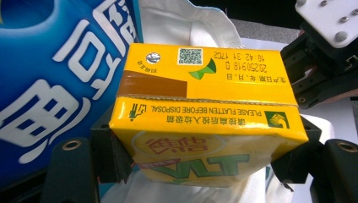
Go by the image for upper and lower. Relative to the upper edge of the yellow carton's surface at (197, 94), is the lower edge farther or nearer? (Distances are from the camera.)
nearer
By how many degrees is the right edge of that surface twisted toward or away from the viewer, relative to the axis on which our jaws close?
0 degrees
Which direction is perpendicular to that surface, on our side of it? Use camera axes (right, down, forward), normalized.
(0.01, -0.49, -0.87)
